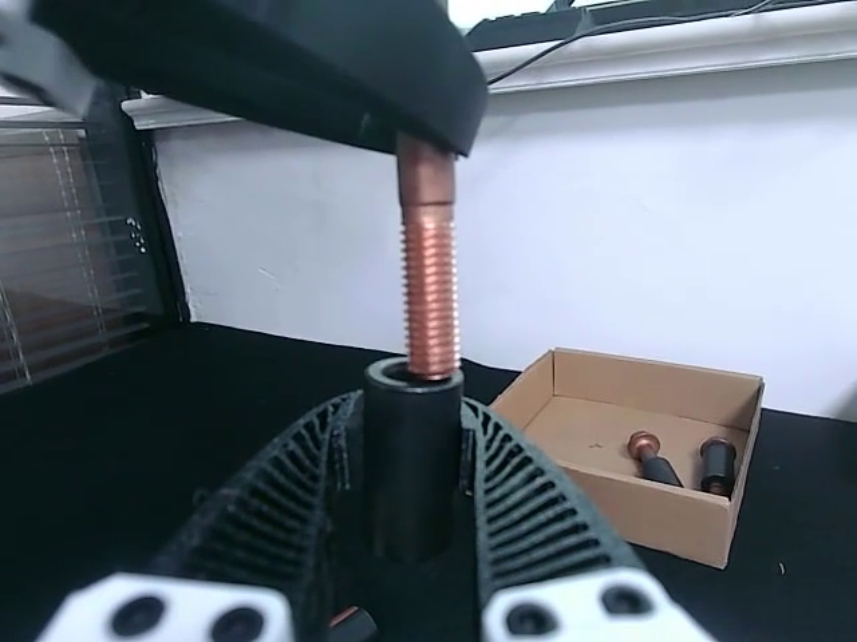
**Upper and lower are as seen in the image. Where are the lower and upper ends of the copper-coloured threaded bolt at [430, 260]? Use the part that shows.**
[432, 379] and [428, 135]

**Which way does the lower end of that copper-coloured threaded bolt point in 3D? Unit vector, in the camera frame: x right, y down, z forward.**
(0.02, 0.95, 0.32)

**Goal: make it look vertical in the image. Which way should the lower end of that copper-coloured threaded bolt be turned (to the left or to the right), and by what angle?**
turn it left by 1 degree

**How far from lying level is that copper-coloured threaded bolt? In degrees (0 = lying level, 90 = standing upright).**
85 degrees

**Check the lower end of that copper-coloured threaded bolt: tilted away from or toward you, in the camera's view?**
away

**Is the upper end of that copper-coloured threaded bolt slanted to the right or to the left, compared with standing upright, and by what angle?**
right by 5 degrees

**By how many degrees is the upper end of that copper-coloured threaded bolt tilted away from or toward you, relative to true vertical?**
away by 1 degree

